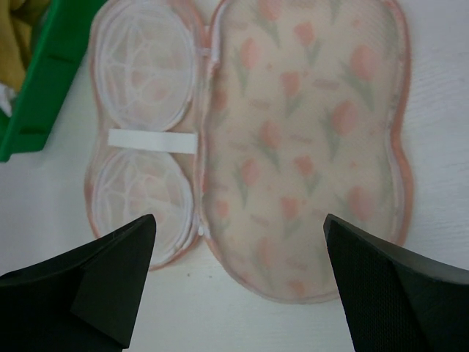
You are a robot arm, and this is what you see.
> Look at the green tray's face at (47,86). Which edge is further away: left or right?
right
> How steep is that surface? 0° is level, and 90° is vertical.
80 degrees
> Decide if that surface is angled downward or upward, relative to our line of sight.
down
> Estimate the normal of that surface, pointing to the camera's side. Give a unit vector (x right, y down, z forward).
x=0.73, y=0.67, z=-0.12
